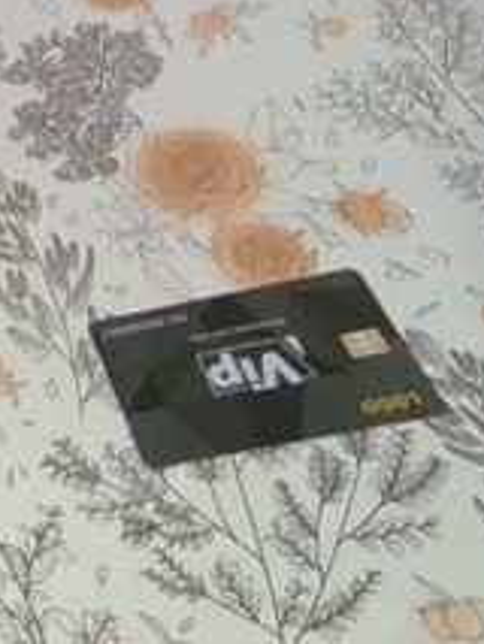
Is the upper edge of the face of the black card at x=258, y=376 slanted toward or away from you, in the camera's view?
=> Away.
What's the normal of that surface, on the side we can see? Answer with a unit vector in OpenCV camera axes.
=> x=0.02, y=-0.58, z=-0.81
